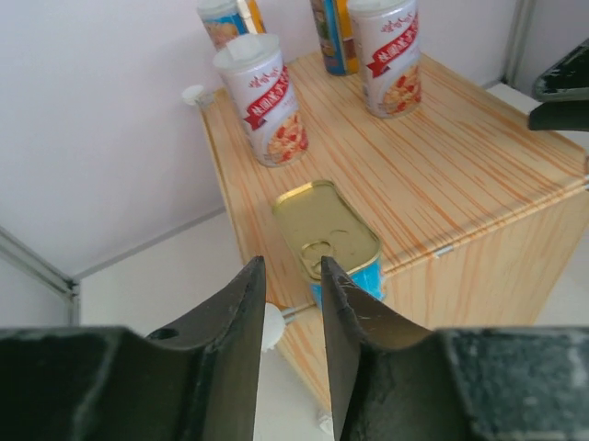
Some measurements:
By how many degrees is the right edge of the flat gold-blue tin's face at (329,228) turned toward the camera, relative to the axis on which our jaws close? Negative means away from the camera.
16
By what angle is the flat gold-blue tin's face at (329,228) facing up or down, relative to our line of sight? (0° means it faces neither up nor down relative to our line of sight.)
46° up
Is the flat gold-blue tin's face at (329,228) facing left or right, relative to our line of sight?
left
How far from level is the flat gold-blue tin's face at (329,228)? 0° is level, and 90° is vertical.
5°
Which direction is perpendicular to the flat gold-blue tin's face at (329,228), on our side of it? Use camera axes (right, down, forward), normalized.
[-0.29, -0.71, -0.64]
